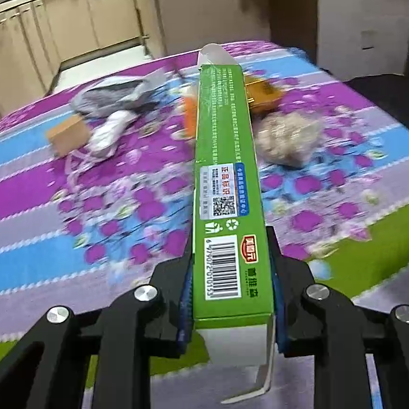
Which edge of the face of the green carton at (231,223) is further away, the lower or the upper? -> the upper edge
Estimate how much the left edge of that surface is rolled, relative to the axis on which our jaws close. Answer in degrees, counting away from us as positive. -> 5
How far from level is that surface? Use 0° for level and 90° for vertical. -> 7°
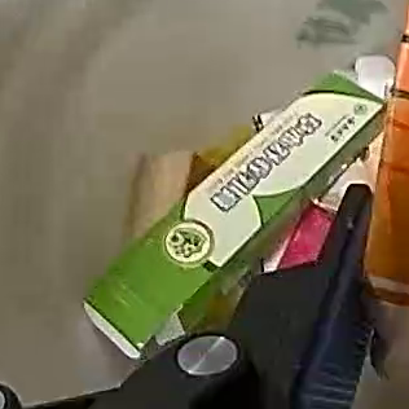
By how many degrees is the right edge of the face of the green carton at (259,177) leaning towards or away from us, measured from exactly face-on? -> towards us by 3°
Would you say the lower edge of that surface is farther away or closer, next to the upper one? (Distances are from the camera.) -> closer
